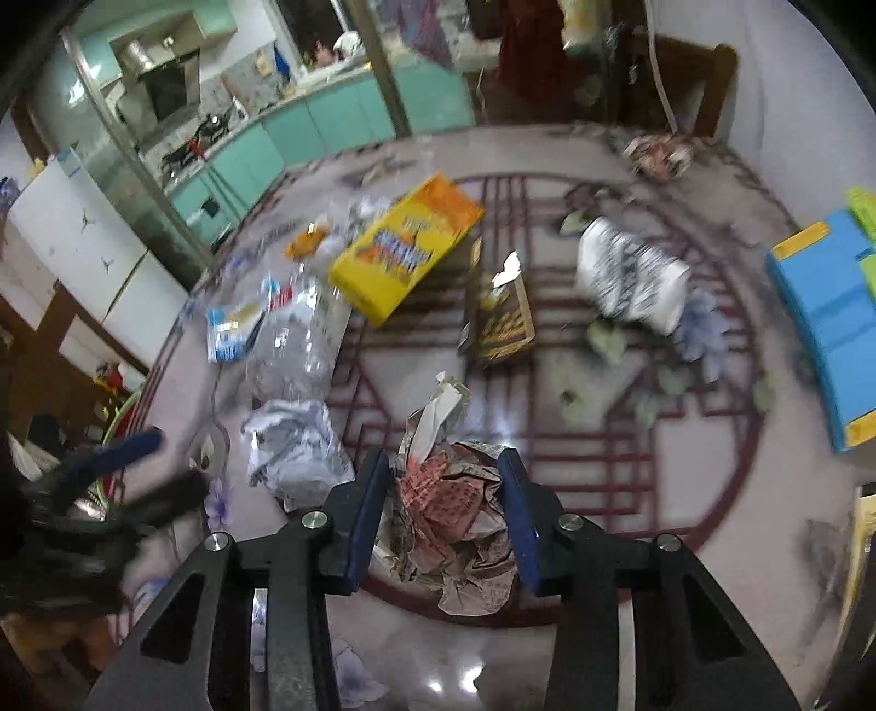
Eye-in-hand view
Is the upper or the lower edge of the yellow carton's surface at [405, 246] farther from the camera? upper
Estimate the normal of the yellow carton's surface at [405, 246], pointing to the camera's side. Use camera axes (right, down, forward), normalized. (0.34, -0.14, -0.93)
